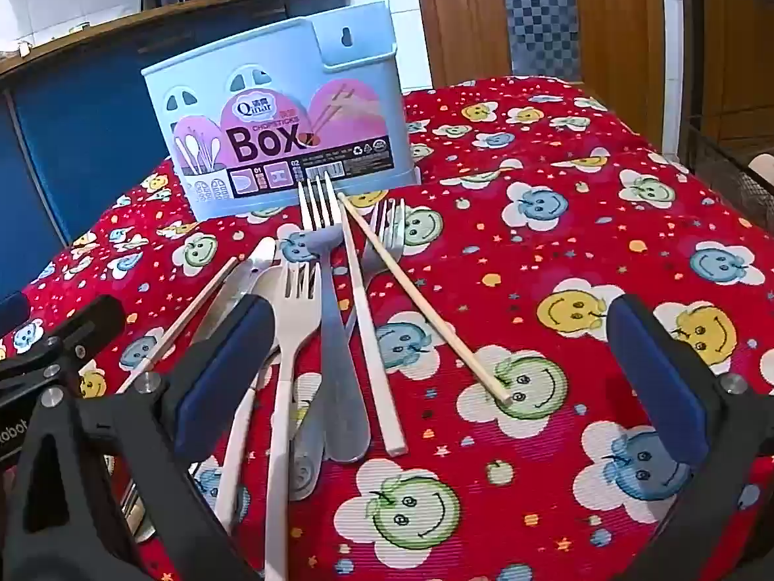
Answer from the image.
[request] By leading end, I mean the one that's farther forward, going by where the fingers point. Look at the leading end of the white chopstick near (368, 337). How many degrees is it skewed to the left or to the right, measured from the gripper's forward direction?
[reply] 17° left
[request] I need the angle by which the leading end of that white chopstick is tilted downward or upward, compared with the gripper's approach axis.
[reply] 11° up
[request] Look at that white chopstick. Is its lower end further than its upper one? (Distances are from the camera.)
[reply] no
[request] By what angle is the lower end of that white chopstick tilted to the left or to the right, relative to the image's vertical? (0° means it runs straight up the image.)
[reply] 13° right
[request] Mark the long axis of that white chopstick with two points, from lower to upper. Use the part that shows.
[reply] (398, 455) and (344, 216)
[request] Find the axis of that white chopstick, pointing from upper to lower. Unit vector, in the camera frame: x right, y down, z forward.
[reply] [0.18, 0.63, -0.76]
